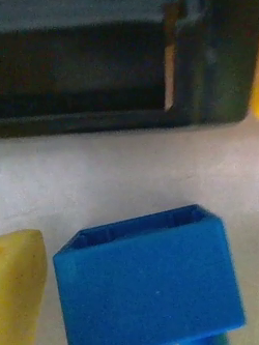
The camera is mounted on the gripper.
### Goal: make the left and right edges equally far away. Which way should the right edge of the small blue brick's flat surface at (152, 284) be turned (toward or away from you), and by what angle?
0°.

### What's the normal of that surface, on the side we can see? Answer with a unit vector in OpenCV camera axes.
(-0.05, -0.03, -1.00)

